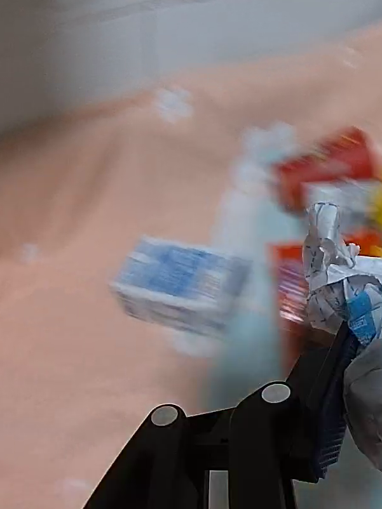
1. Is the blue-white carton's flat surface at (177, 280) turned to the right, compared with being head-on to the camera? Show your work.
Normal (right, down, forward): x=-0.22, y=-0.73, z=-0.65
Result: no
